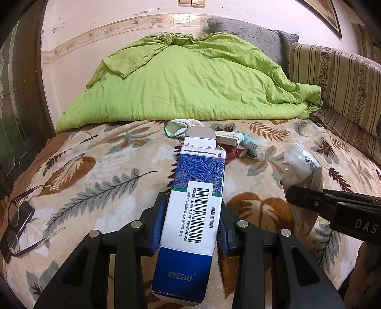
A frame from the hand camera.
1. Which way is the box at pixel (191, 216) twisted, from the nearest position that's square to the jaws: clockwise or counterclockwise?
Clockwise.
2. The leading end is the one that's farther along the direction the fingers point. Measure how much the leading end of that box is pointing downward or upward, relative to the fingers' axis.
46 degrees upward.
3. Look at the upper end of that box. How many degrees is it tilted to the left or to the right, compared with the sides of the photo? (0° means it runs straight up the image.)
12 degrees to the right.
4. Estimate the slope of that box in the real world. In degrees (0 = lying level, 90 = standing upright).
25 degrees.
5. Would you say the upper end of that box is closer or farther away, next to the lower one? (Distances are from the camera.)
Farther away.
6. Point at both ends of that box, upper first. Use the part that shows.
(208, 127) and (171, 302)
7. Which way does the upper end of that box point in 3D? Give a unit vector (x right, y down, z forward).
x=0.20, y=-0.84, z=0.50
